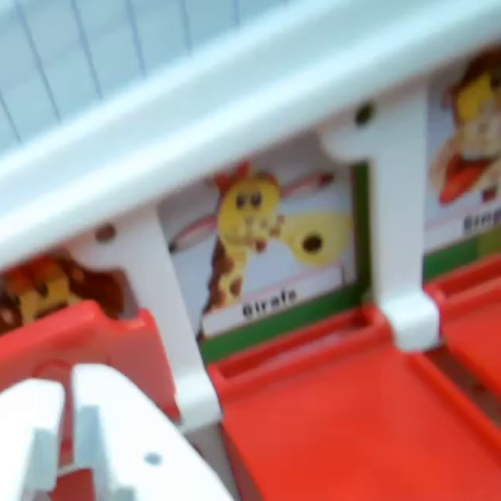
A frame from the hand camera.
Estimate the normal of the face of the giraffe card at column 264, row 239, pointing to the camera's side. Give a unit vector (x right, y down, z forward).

x=0.40, y=0.49, z=-0.78

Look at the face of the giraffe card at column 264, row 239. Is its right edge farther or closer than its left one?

Farther.

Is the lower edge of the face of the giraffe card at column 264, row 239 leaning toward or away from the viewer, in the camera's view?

Away.

